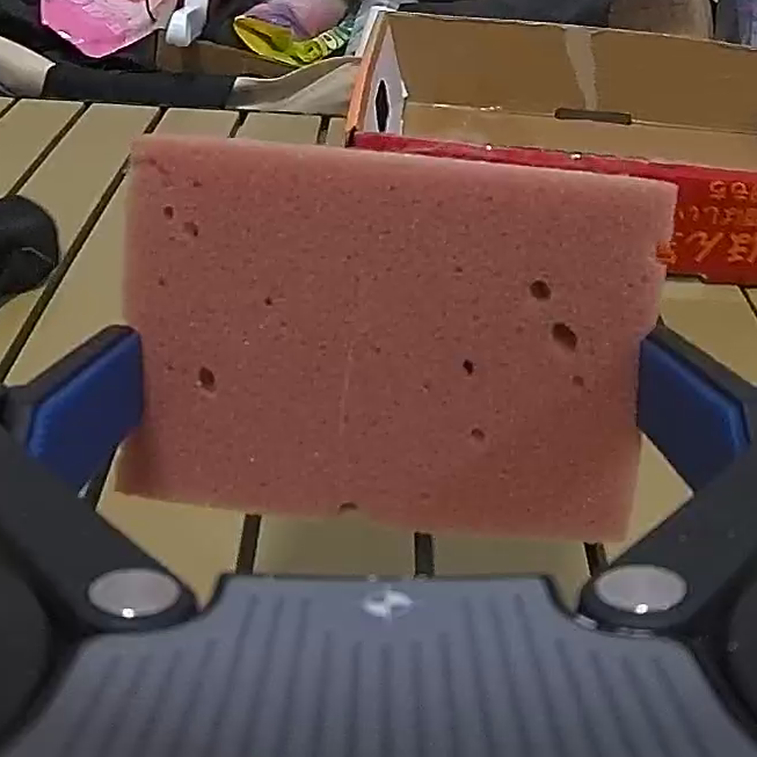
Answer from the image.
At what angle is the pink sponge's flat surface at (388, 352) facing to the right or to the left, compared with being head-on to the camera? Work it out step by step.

Normal (right, down, forward): x=-0.06, y=0.29, z=-0.96
Result: 3° to the left.

